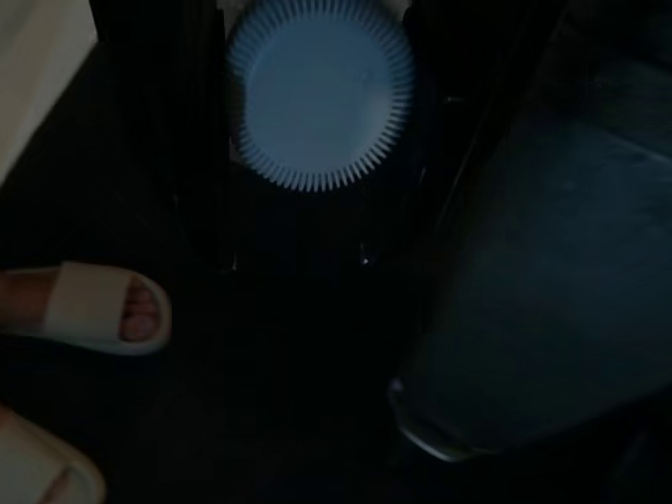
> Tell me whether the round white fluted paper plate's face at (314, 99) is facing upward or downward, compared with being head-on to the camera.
down
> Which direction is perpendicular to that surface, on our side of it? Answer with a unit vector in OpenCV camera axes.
[0.02, 0.51, -0.86]
